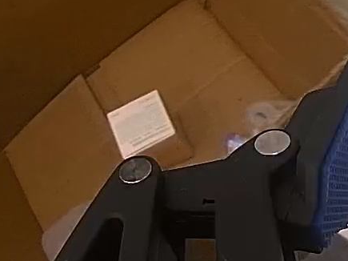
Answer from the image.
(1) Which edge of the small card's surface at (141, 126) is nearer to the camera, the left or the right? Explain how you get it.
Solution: Normal (right, down, forward): (-0.32, -0.36, -0.88)
Result: right
